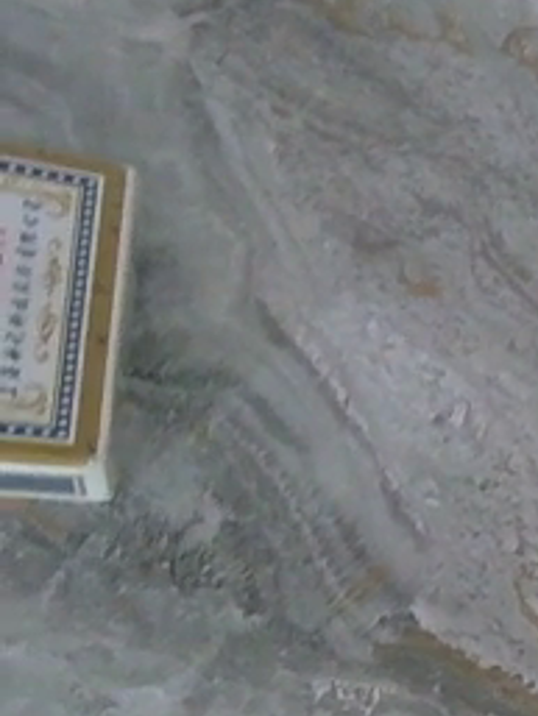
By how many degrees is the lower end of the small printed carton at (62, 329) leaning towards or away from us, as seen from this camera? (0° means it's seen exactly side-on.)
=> 26 degrees towards us
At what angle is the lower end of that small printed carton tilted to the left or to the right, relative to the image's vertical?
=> 1 degree to the left
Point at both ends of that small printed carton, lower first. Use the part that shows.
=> (58, 500) and (65, 151)
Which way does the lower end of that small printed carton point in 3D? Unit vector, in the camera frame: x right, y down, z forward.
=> (-0.01, 0.91, -0.42)
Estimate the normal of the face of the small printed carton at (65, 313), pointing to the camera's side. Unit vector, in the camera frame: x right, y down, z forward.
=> (0.09, -0.42, -0.90)
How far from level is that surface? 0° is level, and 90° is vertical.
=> 2 degrees
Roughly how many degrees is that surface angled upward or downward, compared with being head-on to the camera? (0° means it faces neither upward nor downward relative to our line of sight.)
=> 26 degrees upward
